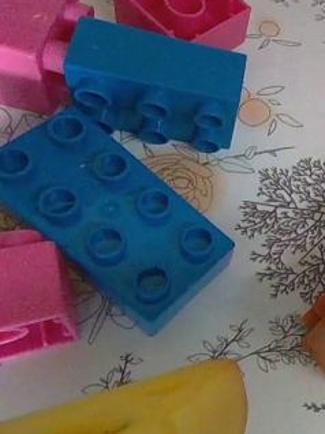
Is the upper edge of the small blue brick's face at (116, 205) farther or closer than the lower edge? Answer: Farther
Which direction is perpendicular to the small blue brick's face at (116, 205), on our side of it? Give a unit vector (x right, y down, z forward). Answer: x=0.01, y=-0.38, z=-0.93
